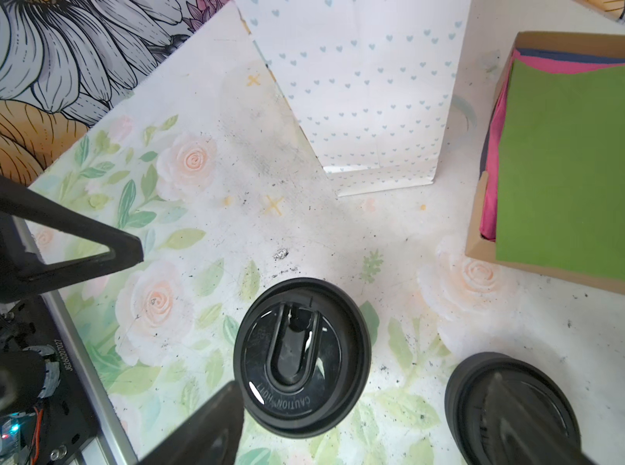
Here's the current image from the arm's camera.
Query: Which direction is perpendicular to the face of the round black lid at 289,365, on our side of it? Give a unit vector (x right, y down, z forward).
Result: (-0.33, -0.25, -0.91)
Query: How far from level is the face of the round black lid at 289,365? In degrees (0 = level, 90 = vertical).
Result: 2 deg.
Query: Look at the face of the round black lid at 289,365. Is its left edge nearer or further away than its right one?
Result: Further away.
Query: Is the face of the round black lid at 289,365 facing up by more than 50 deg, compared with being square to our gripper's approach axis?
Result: No.
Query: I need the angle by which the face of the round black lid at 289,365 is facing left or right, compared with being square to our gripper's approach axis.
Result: 11 deg left.
